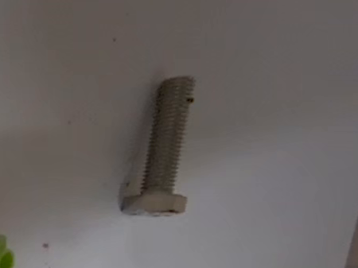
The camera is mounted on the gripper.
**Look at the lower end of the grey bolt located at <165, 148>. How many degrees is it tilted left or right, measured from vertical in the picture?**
11° left

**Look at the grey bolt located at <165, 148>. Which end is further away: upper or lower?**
upper

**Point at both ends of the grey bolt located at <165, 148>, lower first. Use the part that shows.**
<152, 215> and <178, 76>

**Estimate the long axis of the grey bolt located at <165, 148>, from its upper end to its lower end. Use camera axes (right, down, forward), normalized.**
x=-0.04, y=0.98, z=-0.20

